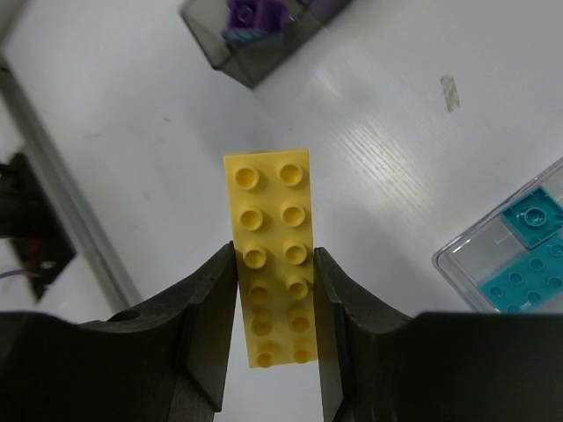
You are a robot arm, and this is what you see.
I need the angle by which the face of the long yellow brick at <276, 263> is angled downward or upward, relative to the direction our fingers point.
38 degrees upward.
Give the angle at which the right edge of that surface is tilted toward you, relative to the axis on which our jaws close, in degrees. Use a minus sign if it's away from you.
-5
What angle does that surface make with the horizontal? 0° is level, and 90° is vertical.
31 degrees.
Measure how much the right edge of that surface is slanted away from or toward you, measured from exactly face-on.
2 degrees away from me.
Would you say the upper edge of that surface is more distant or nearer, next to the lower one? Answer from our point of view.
Nearer.
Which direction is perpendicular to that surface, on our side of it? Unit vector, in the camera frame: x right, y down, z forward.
(0.05, 0.21, -0.98)
